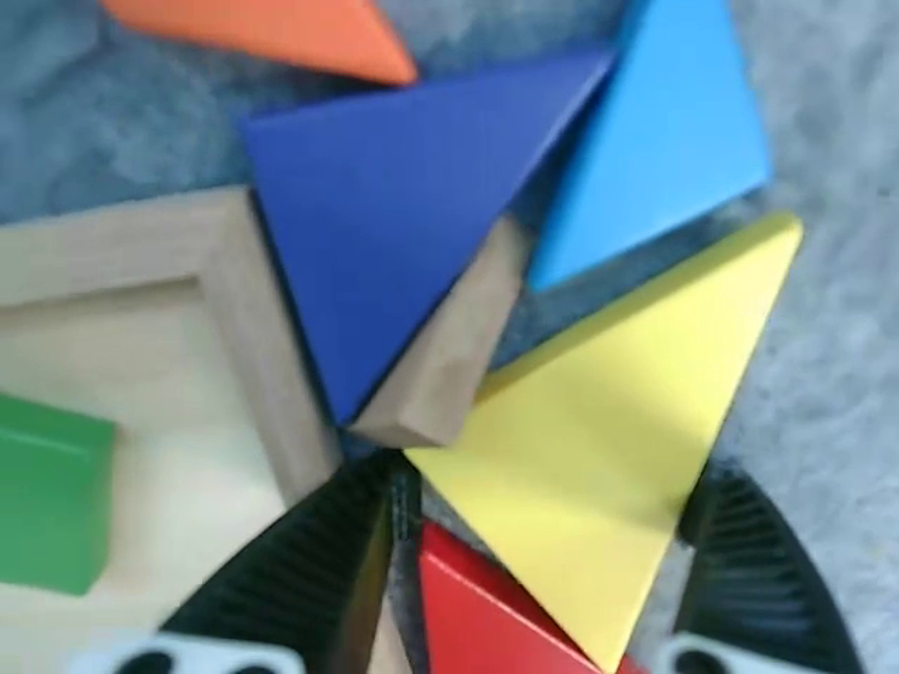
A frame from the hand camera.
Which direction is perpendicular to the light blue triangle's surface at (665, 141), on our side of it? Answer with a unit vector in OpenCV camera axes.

(-0.02, 0.50, -0.87)

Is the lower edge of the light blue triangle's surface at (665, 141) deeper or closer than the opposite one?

Deeper.

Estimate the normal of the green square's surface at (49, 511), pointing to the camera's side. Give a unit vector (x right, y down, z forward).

(-0.01, 0.45, -0.89)

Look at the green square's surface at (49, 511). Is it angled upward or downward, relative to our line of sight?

Down.

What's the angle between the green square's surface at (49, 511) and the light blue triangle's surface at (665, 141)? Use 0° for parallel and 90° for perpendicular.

3 deg.

